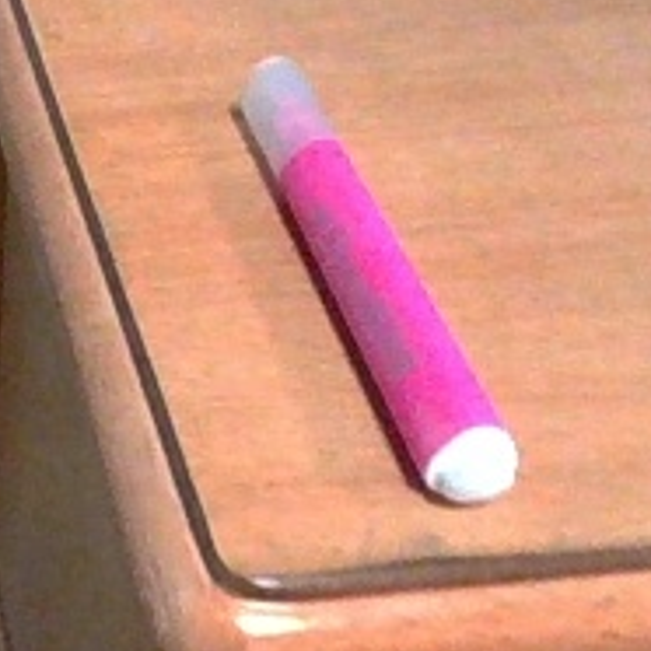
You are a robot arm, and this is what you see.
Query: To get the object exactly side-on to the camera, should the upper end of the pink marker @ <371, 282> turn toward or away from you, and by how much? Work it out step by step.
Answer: Ends: upper <253, 67>; lower <490, 498>
Axis, lower to upper (right, down, forward): [-0.29, -0.60, 0.75]
Result: Turn it toward me by 51 deg
